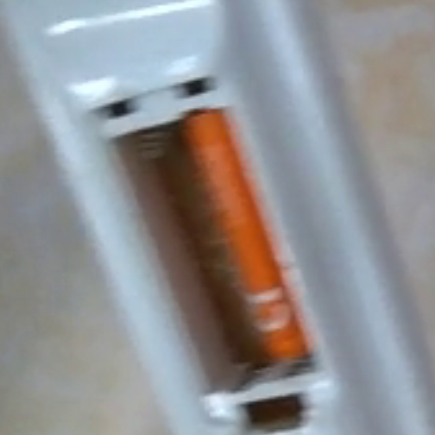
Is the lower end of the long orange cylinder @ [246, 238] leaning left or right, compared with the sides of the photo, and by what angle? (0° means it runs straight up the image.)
right by 20°
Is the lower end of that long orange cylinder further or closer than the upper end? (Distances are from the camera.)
further
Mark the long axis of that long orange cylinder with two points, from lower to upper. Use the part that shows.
[290, 362] and [200, 110]
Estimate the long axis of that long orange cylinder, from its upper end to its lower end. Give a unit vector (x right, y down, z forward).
[0.32, 0.94, 0.15]
